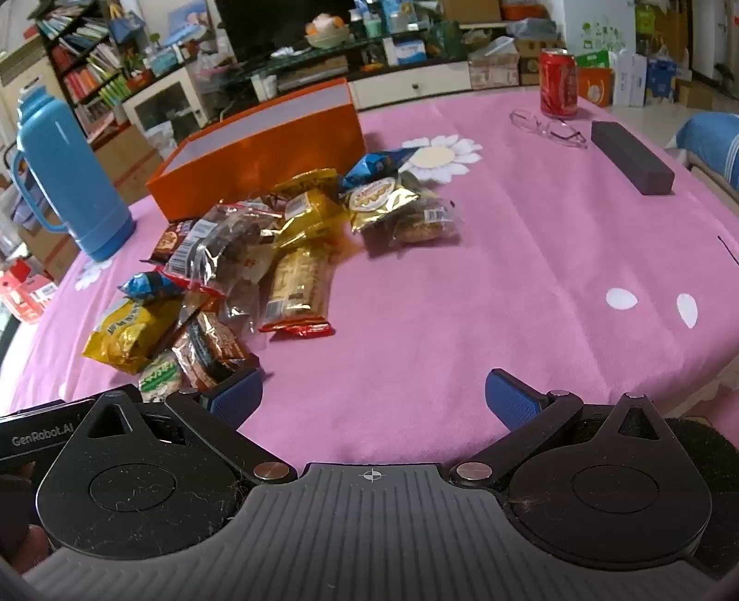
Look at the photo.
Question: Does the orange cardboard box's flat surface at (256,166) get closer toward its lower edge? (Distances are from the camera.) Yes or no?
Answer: no

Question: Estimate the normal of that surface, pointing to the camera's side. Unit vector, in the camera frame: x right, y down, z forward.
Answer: (0.12, 0.73, -0.68)

